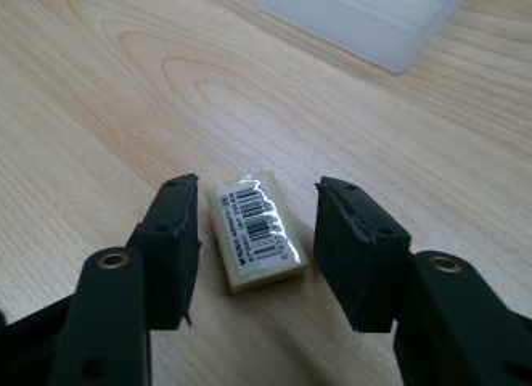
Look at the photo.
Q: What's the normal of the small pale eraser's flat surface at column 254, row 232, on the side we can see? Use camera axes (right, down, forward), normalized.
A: (0.00, -0.45, -0.89)
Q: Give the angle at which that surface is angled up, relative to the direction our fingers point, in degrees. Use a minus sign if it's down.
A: 45
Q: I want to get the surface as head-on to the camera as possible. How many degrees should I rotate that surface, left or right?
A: turn it 2° right
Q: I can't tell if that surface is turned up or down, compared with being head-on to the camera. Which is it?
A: up
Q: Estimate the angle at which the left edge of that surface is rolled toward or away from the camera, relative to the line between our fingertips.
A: 6° away
